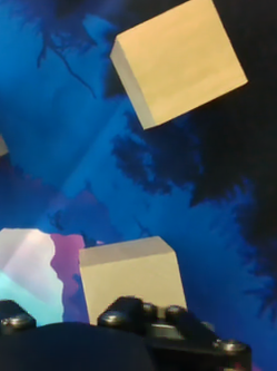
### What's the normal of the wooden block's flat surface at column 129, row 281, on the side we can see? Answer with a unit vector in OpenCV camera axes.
x=0.09, y=0.08, z=-0.99

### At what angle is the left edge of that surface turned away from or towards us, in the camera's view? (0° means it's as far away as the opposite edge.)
Towards by 4°.

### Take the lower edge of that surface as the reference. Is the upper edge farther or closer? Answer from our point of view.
Closer.

